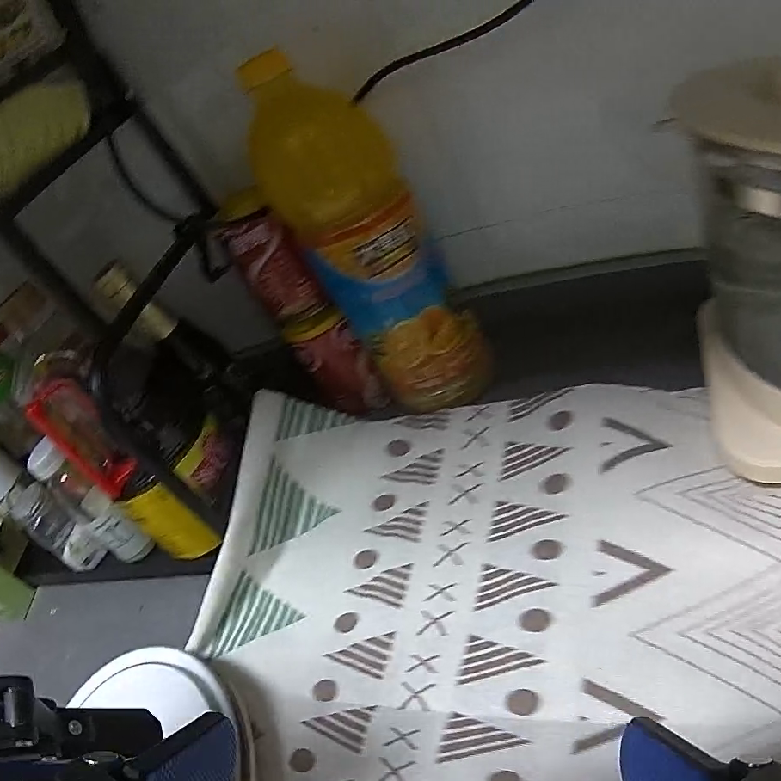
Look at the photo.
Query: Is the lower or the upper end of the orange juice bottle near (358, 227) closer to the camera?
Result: Upper.
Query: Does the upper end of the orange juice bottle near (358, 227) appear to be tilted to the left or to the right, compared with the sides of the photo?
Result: Left.
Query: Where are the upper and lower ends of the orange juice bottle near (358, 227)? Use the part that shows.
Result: (259, 54) and (453, 407)
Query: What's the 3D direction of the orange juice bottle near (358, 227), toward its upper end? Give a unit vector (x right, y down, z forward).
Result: (-0.43, -0.76, -0.48)
